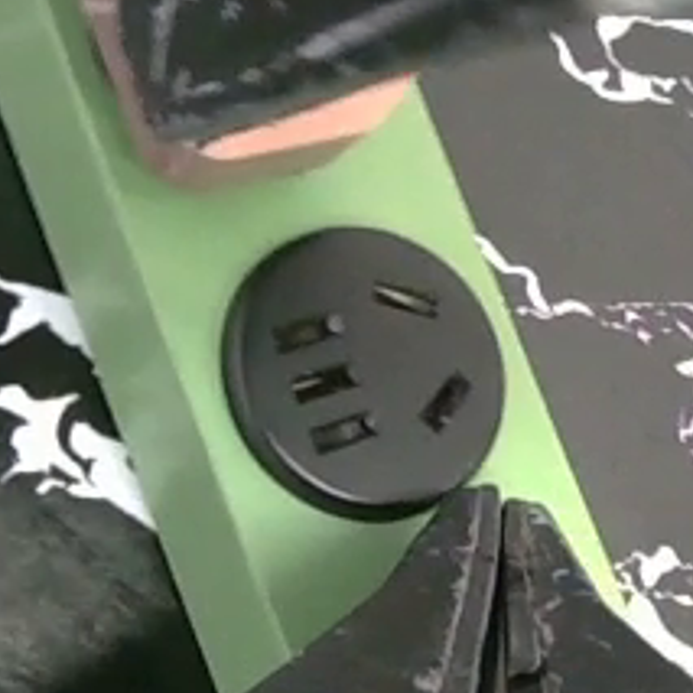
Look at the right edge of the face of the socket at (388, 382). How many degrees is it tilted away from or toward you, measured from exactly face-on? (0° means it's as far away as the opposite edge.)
away from me by 24°
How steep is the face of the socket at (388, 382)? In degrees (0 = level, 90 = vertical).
1°
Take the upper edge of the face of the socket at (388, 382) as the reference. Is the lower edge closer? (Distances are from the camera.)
yes
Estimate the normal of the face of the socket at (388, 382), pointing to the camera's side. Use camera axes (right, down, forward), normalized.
x=0.37, y=-0.27, z=-0.89
